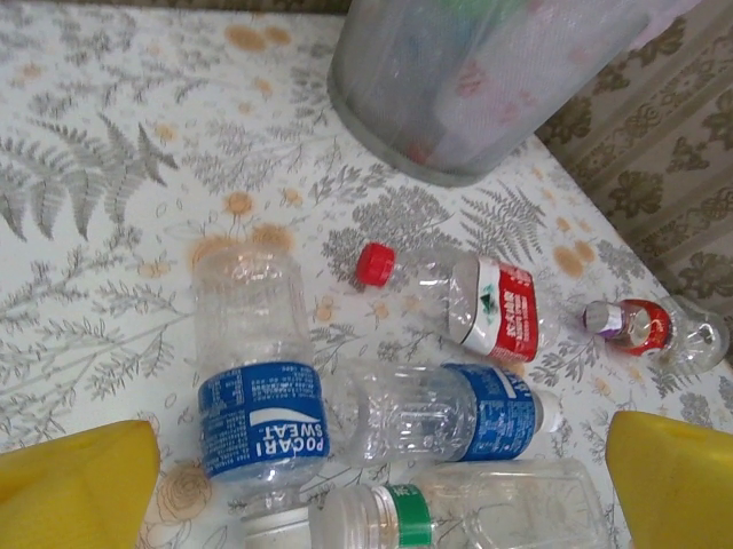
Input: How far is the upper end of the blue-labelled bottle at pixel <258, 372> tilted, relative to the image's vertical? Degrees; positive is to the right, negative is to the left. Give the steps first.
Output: Ends: upper <242, 245>; lower <276, 512>
Result: -7
